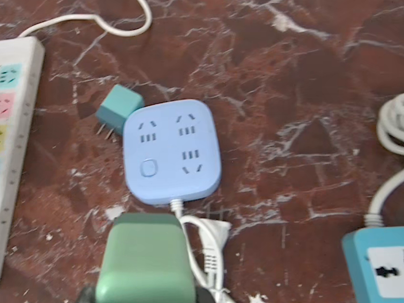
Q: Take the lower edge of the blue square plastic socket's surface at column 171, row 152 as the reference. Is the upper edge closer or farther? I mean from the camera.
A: farther
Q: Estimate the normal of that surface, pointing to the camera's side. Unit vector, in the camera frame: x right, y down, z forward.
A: [-0.07, -0.33, -0.94]
